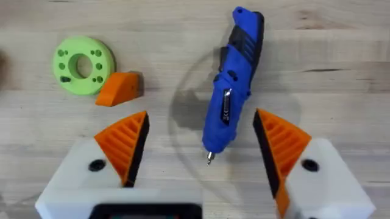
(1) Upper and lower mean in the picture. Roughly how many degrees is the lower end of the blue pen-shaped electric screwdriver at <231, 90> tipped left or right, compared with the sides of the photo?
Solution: left by 17°
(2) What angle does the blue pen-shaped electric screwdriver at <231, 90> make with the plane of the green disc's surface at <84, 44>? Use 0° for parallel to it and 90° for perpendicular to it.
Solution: 3°
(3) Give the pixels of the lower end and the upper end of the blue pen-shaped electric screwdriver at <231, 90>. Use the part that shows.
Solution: <209, 164> and <255, 10>
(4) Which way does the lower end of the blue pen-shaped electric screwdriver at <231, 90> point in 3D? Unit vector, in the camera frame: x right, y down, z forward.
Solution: (-0.27, 0.95, 0.13)
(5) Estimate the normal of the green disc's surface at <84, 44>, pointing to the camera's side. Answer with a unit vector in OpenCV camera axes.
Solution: (-0.09, 0.17, -0.98)
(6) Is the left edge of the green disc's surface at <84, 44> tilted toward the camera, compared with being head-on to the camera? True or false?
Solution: false
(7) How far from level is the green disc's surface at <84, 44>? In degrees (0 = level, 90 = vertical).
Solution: 1°
